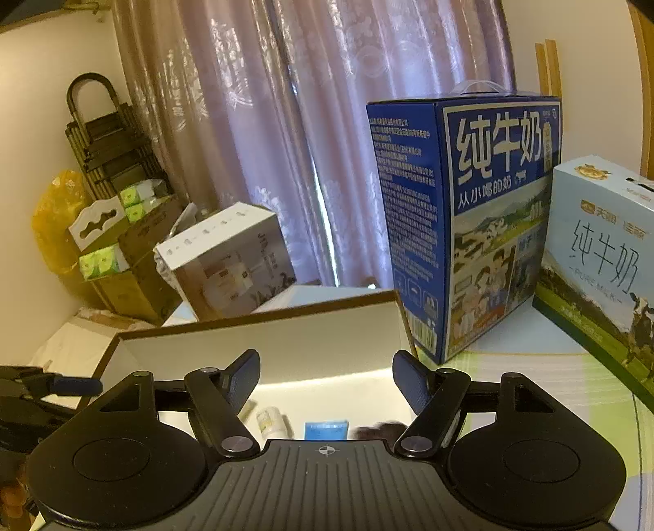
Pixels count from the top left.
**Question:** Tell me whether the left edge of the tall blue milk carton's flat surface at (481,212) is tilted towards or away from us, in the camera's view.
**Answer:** Towards us.

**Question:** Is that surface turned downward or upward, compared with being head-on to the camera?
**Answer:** Downward.

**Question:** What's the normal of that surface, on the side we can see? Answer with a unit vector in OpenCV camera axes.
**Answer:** (0.42, 0.41, -0.81)

